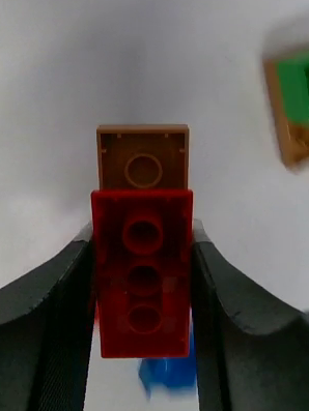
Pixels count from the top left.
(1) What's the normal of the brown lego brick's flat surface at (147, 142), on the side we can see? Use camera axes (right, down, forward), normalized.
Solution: x=-0.06, y=0.16, z=-0.99
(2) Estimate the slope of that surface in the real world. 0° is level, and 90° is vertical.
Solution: 27°
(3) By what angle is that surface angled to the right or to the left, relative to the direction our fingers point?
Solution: Left by 2°
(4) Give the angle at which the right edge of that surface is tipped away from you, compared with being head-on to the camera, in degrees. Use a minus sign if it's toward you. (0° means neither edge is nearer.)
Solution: -4
